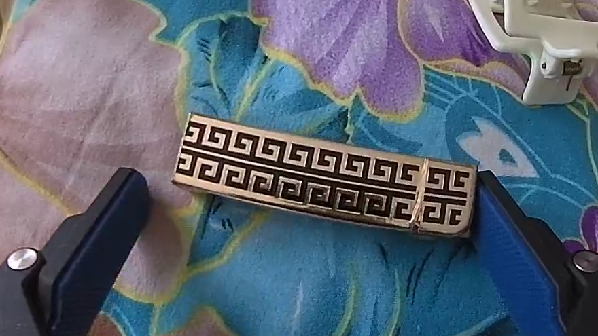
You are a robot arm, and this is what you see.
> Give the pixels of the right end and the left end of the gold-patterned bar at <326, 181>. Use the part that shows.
<476, 204> and <178, 148>
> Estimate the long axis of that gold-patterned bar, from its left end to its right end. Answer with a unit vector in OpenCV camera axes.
x=0.98, y=0.20, z=-0.03
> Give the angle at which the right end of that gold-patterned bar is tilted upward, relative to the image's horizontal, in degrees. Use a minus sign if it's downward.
-11
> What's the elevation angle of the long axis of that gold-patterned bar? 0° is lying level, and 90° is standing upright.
1°
